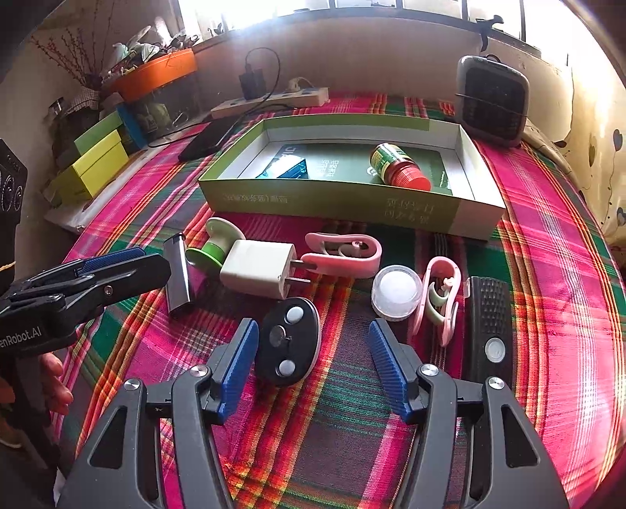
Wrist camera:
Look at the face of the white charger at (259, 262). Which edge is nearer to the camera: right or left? The right edge
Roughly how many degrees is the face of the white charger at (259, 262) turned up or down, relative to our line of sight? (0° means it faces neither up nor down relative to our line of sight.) Up by 38 degrees
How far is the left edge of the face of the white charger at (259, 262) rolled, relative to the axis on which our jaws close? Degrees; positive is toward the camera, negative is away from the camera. -6
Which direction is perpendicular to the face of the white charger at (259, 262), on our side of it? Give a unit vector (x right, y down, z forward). (-0.10, -0.62, -0.78)
